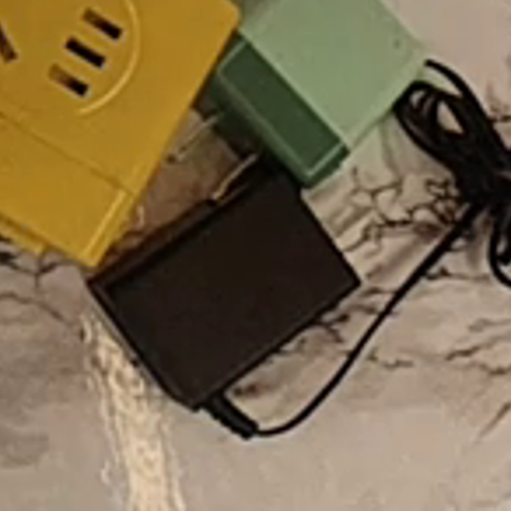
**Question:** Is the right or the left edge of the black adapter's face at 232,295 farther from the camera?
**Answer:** right

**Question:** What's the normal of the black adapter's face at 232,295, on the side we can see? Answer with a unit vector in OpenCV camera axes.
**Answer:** (0.30, 0.04, -0.95)

